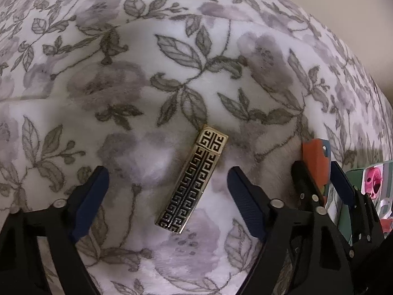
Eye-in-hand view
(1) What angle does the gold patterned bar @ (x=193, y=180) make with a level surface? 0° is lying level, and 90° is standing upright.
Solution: 1 degree.
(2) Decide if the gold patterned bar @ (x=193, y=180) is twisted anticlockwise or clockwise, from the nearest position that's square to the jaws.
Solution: Clockwise.
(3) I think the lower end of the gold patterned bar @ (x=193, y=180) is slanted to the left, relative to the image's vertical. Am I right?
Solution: Yes.
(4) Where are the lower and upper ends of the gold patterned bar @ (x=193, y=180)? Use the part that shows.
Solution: (x=167, y=230) and (x=216, y=129)
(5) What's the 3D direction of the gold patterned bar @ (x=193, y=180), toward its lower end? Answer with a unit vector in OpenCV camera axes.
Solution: x=-0.40, y=0.90, z=-0.14
